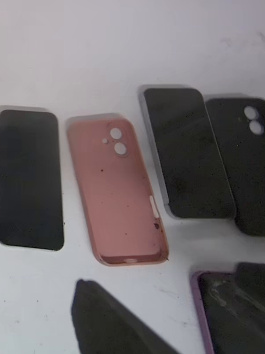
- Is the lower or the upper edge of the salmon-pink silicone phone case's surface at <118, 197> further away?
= Upper.
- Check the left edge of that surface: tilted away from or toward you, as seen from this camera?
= Toward.
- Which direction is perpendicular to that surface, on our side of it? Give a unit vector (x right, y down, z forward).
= x=0.52, y=-0.24, z=-0.82
